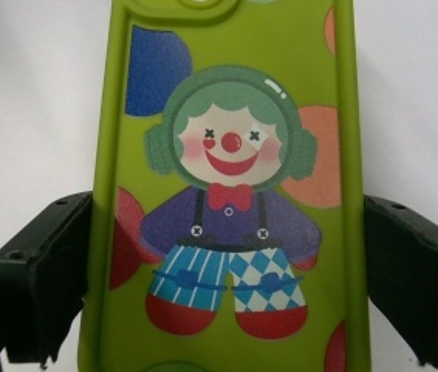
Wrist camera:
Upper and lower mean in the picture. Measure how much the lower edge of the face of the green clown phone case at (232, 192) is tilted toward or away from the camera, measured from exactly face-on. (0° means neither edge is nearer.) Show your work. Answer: Normal (right, down, forward): x=0.06, y=-0.15, z=-0.99
Result: toward by 7 degrees
